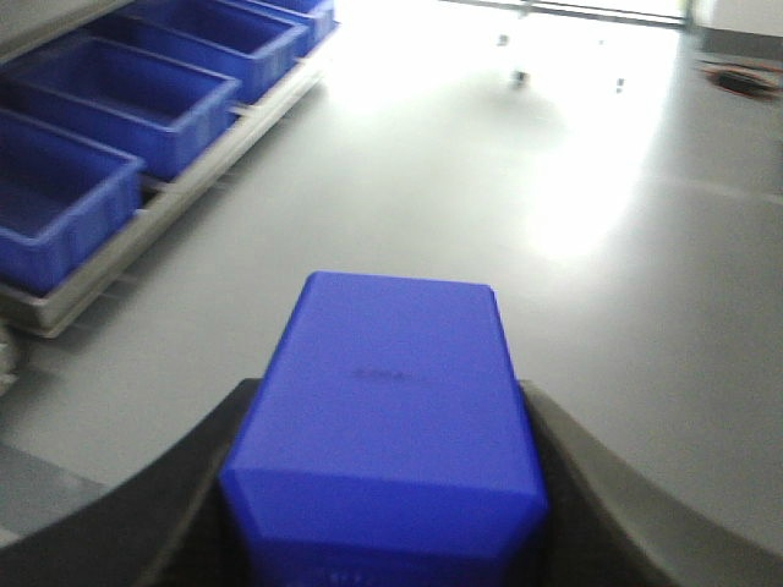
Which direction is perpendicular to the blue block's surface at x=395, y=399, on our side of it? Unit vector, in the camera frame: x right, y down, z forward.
[0.07, -0.86, -0.51]
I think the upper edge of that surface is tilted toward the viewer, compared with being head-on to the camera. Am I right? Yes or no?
No
